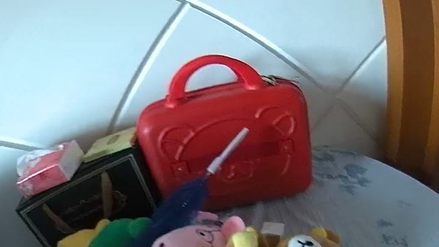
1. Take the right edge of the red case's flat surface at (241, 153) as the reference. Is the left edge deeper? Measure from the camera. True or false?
False.
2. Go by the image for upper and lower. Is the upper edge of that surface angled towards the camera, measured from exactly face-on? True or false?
True.
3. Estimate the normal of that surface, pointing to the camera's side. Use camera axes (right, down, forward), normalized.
(0.09, 0.26, -0.96)
